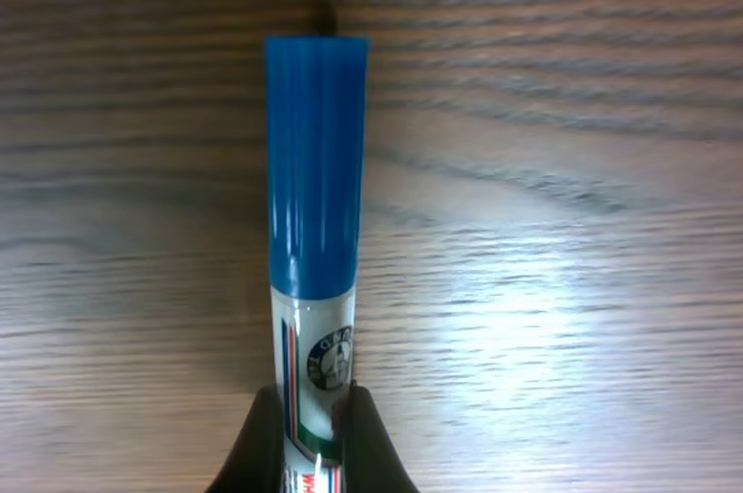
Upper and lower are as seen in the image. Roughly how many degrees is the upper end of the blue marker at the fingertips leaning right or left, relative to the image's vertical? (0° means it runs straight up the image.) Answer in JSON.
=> {"direction": "right", "degrees": 1}
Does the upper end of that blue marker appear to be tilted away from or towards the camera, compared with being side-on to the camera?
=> towards
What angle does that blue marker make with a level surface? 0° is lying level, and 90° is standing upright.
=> 7 degrees
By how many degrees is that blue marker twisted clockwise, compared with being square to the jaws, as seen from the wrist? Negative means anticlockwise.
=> 0
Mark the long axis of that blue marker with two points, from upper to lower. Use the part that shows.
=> column 315, row 36 and column 311, row 492
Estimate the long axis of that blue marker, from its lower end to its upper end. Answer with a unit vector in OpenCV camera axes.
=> [0.05, -0.94, -0.32]
